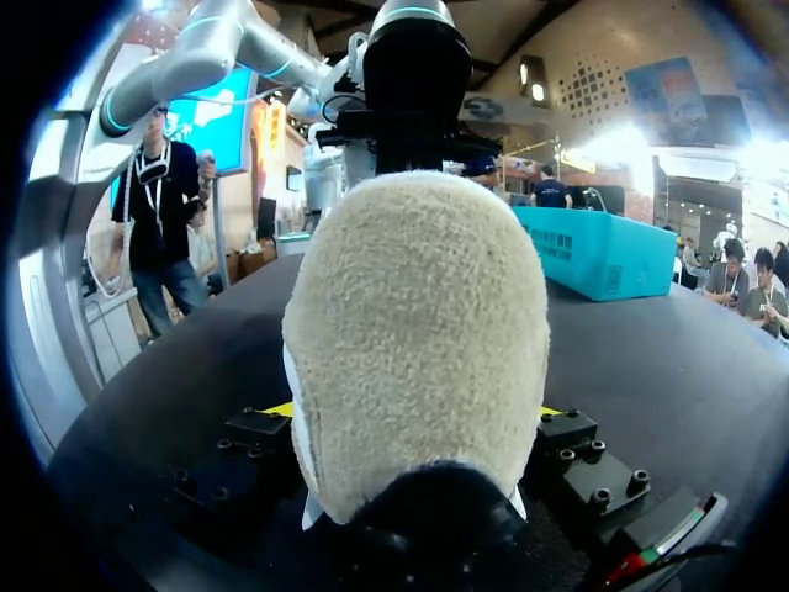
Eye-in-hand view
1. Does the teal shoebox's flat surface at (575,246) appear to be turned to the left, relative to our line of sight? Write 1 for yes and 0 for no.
1
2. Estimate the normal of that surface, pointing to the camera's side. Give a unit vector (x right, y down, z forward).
x=-1.00, y=0.03, z=-0.08
